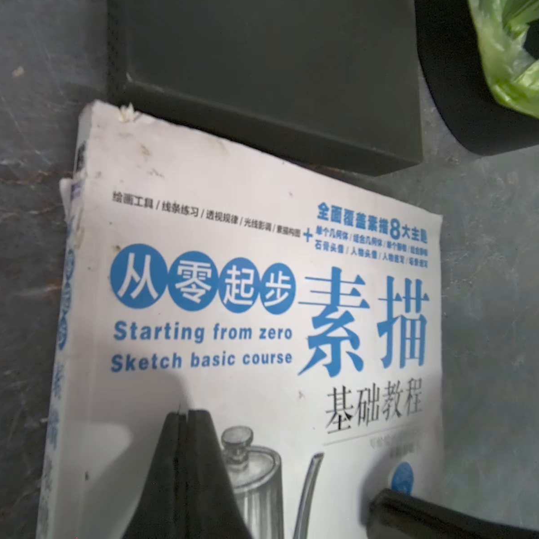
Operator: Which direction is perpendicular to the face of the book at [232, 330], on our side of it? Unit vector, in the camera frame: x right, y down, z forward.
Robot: [0.67, -0.02, -0.74]
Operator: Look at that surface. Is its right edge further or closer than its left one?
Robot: Further.
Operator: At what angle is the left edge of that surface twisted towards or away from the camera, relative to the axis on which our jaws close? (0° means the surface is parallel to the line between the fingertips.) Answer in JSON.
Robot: {"direction": "towards", "degrees": 27}
